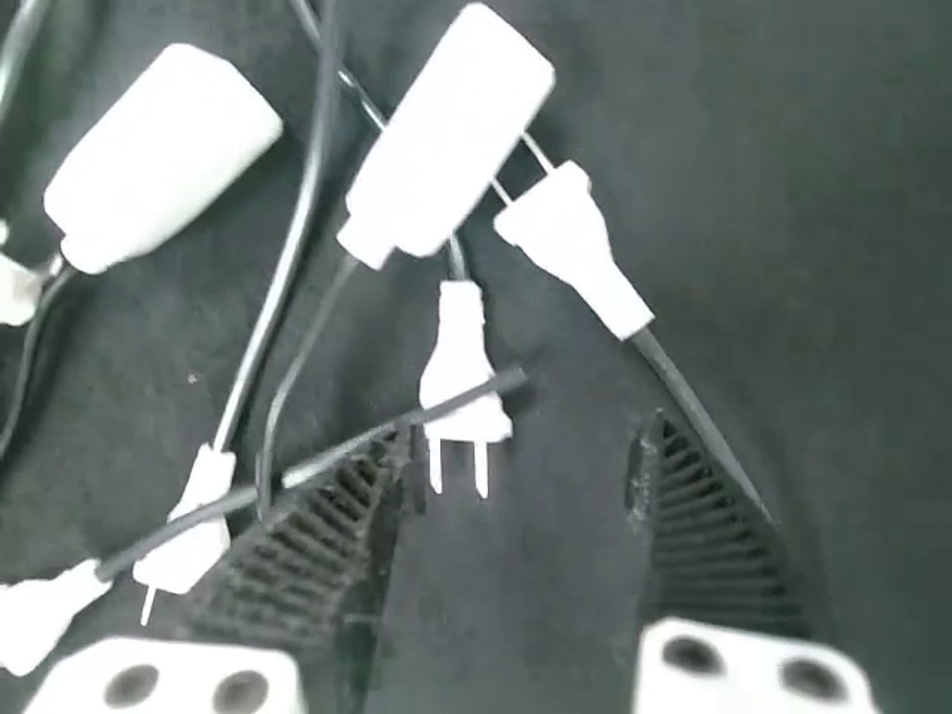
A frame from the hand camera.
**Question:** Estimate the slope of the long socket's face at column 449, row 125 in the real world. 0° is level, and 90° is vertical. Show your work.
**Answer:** Normal (right, down, forward): x=0.13, y=0.28, z=-0.95
Up: x=0.02, y=0.26, z=-0.96
Result: 6°

